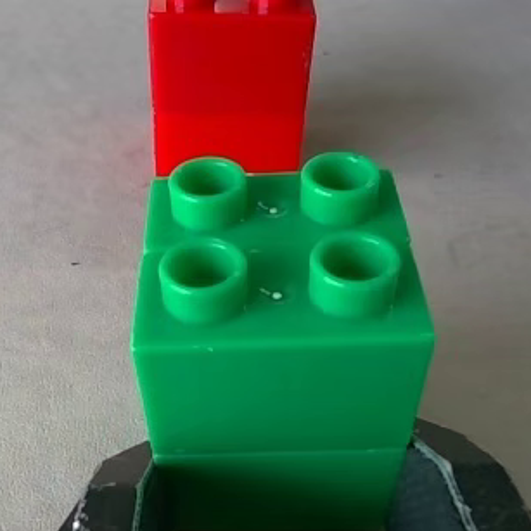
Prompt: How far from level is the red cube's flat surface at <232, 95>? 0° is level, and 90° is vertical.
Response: 87 degrees.

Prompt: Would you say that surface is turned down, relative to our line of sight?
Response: Yep.

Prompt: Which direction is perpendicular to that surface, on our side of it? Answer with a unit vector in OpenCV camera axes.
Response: (0.02, 0.60, -0.80)

